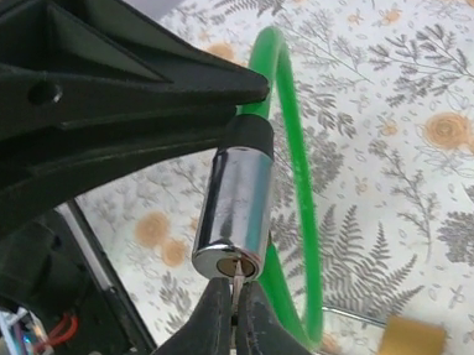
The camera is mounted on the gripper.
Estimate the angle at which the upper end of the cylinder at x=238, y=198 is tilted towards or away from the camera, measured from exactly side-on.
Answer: 38 degrees away from the camera
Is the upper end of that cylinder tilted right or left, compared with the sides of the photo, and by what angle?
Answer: 8 degrees right
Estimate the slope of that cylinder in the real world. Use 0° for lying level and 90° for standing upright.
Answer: 10 degrees
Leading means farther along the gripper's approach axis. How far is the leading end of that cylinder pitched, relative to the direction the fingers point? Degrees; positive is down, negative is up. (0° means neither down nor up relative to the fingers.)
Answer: -6
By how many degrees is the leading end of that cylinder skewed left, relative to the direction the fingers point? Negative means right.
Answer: -6
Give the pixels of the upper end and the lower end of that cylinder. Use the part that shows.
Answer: x=249, y=115 and x=226, y=281
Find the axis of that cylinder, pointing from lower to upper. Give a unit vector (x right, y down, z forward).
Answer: x=0.11, y=-0.77, z=0.63
